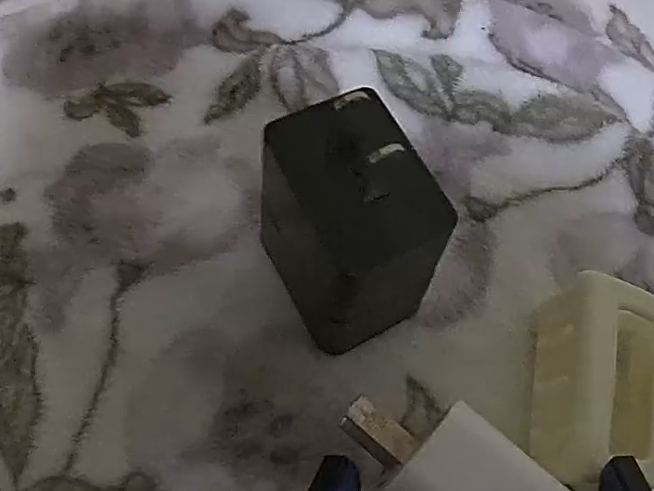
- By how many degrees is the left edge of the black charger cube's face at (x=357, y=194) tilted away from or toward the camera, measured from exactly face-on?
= Toward by 4 degrees
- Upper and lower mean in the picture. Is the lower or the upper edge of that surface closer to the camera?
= Lower
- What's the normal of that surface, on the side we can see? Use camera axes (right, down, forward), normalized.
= x=0.01, y=-0.38, z=-0.92
